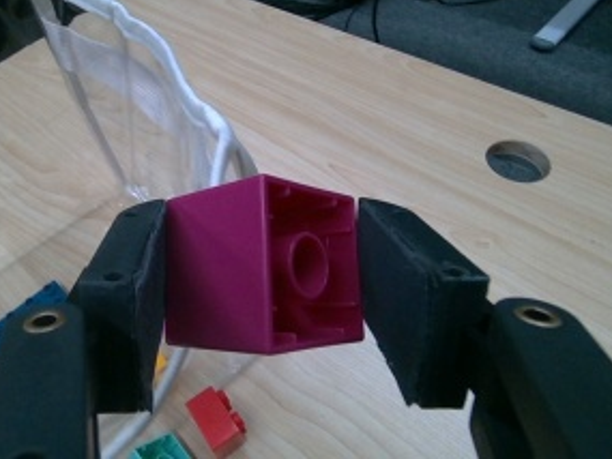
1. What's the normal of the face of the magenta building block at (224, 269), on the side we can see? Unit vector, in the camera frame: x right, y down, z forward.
(-0.47, -0.04, -0.88)
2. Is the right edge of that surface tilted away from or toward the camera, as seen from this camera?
toward
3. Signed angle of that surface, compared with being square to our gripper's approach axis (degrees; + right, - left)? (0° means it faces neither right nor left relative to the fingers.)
-41
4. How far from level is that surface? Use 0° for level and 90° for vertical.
42°
